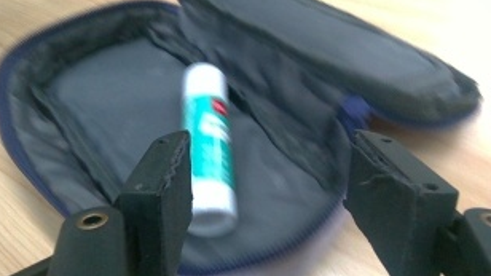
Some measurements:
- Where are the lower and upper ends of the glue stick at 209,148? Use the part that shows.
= 220,235 and 199,62
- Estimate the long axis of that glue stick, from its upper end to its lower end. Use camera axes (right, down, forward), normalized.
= [0.16, 0.77, -0.61]
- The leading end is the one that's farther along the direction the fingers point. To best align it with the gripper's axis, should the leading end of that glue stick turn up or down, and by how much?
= Turn it 33° down.
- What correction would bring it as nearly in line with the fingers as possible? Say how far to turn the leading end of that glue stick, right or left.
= Turn it 10° right.
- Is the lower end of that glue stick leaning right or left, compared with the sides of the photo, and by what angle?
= 7° right.
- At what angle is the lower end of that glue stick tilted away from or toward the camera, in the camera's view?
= 40° toward.
